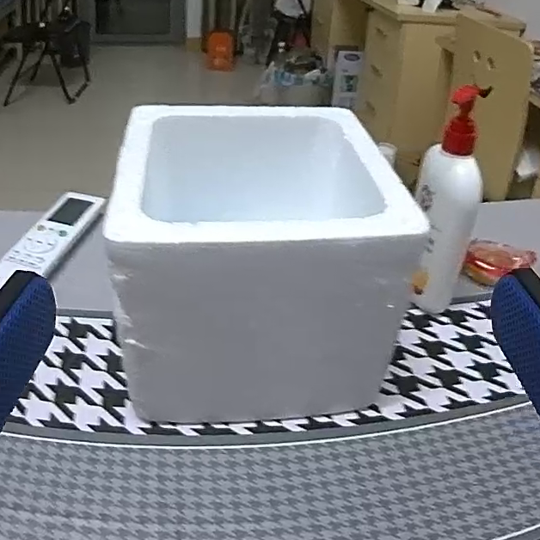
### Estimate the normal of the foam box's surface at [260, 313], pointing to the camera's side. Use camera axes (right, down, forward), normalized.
(0.14, 0.63, -0.76)

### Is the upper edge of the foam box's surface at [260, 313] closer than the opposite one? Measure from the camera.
Yes.

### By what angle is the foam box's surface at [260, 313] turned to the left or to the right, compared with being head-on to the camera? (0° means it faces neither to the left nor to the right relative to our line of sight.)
To the right by 10 degrees.

